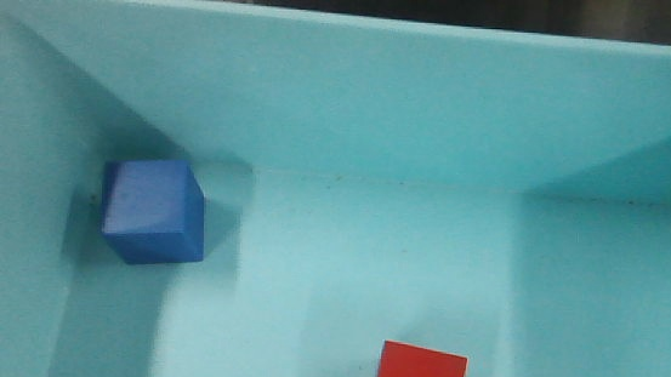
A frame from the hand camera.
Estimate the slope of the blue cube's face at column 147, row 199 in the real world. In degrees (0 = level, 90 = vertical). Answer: 2°
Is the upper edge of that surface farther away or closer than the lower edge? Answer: Farther away
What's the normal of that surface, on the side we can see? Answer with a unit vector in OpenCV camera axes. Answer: [-0.03, -0.49, -0.87]
